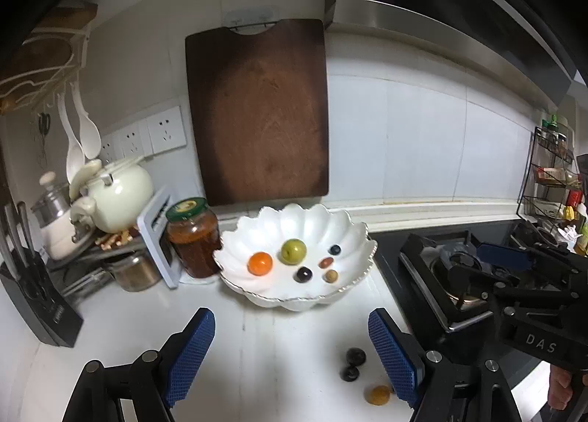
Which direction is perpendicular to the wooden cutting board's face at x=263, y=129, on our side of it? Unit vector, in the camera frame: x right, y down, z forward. x=0.08, y=0.44, z=-0.90
